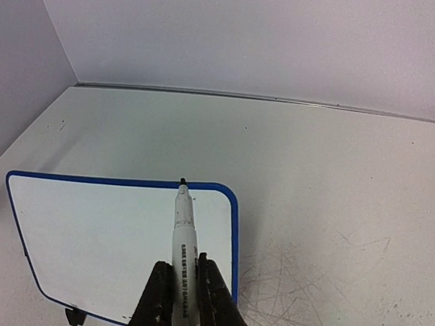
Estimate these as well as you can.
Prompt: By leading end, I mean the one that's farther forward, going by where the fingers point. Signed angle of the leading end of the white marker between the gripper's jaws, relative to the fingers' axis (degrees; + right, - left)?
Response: -1

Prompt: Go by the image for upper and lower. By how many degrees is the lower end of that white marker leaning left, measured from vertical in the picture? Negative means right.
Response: -1

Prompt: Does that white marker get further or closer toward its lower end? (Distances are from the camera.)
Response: Closer.

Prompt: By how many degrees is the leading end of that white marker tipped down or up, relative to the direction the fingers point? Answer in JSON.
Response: {"direction": "down", "degrees": 2}

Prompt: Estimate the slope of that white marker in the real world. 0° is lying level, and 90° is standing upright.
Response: 17 degrees.

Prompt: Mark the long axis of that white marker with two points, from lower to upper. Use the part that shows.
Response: (x=186, y=325) and (x=183, y=179)

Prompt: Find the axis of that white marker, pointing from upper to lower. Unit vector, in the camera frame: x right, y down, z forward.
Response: (0.12, 0.50, -0.86)

